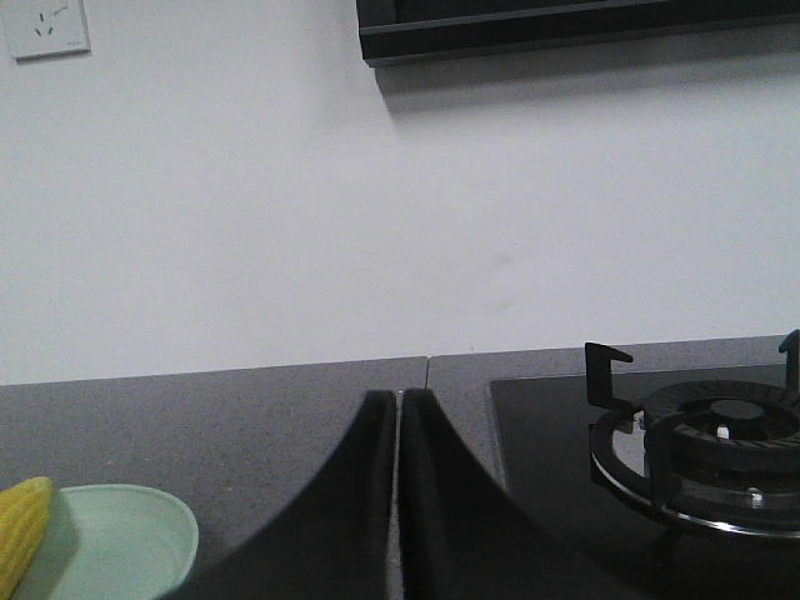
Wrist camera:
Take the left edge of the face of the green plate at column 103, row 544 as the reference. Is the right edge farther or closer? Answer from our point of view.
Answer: Closer.
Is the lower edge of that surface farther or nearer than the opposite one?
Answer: Nearer.
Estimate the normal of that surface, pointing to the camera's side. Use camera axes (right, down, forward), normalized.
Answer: [-0.12, -0.93, -0.34]
